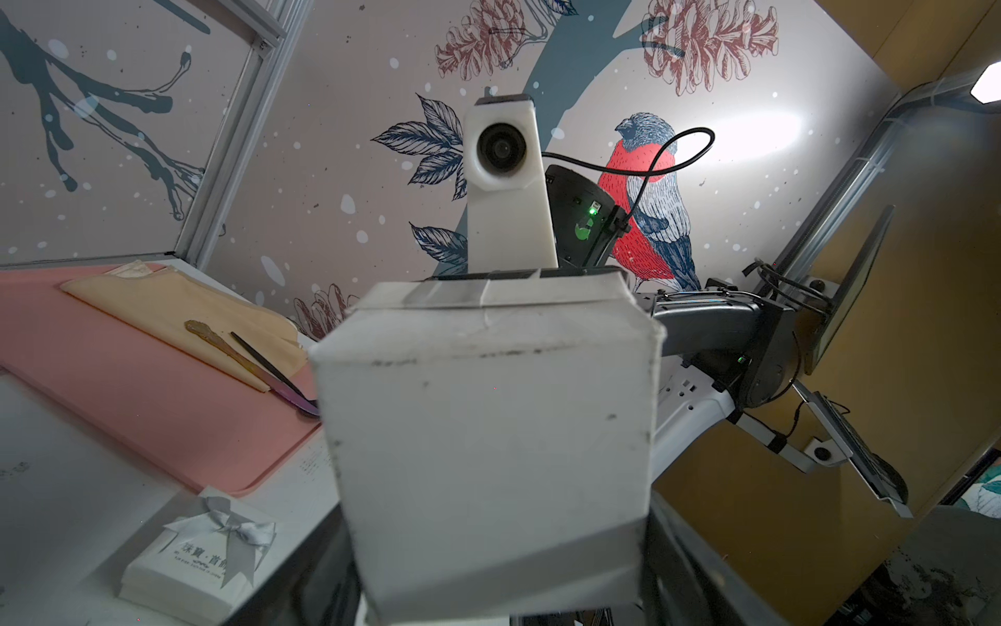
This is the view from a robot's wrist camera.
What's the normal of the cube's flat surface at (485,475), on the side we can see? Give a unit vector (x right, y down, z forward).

(0.06, 0.31, -0.95)

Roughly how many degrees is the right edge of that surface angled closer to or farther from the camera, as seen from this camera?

Farther by 2 deg.

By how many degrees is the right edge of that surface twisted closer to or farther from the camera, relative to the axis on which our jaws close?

Farther by 3 deg.

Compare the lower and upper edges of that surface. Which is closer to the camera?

Upper.

